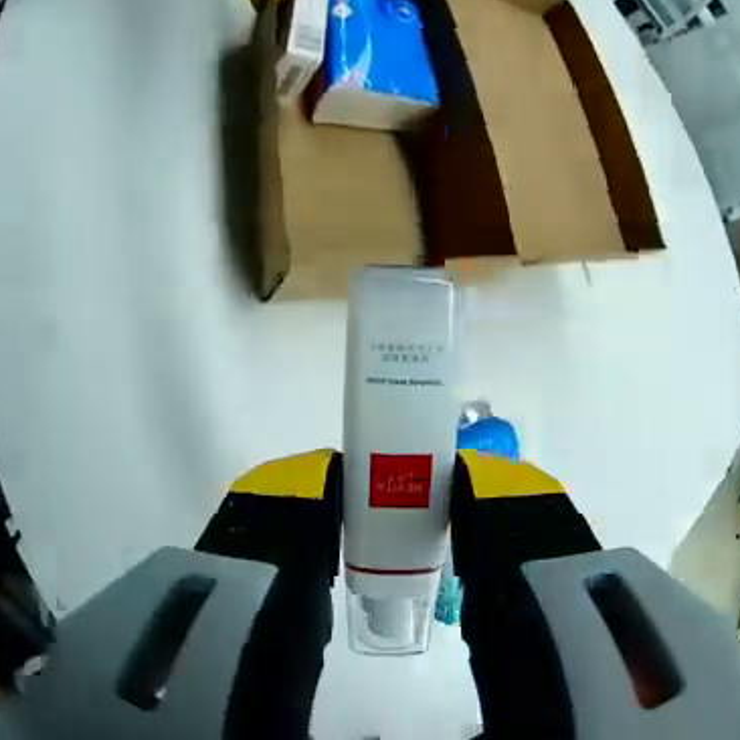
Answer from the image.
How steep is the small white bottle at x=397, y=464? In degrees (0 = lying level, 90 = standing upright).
12 deg

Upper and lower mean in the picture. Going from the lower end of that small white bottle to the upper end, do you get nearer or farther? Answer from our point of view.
Nearer

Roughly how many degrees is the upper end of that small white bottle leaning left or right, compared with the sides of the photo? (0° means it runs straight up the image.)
Right by 2 deg

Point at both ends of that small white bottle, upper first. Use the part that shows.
x=401, y=268 and x=390, y=653

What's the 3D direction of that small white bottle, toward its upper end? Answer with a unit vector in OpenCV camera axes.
x=0.01, y=-0.98, z=-0.18

